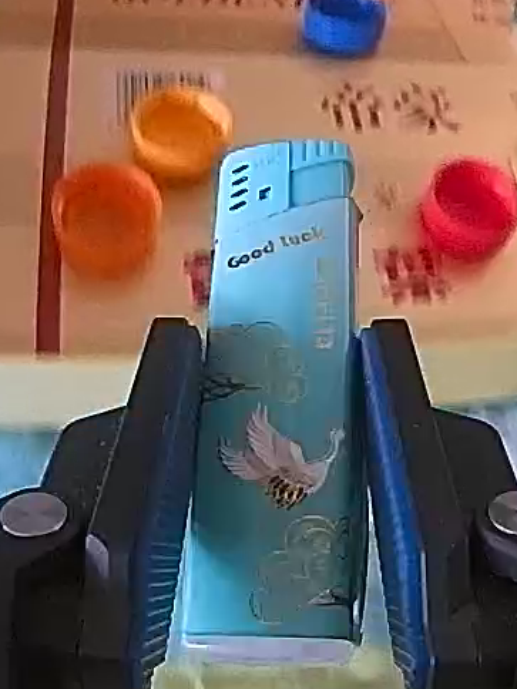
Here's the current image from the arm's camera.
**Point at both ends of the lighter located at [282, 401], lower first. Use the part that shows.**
[275, 661] and [288, 139]

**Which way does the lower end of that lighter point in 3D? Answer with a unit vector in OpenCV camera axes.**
x=-0.04, y=0.92, z=-0.39

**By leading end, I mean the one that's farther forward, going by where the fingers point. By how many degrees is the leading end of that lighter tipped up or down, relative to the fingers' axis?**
37° up

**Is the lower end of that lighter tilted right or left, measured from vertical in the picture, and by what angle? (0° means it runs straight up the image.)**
2° left

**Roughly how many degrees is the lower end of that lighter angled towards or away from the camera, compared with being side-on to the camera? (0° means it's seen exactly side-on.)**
21° towards the camera

